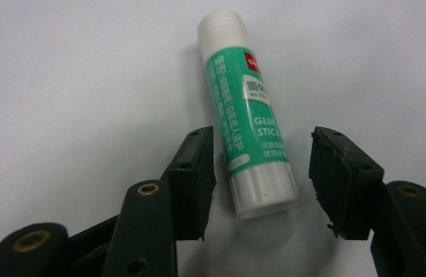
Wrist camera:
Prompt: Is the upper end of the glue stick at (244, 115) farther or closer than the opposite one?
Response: farther

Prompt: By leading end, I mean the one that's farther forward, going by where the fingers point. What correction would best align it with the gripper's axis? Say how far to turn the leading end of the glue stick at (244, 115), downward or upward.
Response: turn it 49 degrees down

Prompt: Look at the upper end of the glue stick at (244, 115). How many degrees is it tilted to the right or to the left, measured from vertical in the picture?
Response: 15 degrees left

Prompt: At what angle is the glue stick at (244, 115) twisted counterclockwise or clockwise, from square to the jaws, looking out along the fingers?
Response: 17 degrees CCW

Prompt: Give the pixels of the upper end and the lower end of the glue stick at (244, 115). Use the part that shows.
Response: (216, 12) and (270, 213)

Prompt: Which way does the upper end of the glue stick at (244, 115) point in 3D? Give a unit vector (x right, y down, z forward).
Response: x=-0.18, y=-0.89, z=0.42

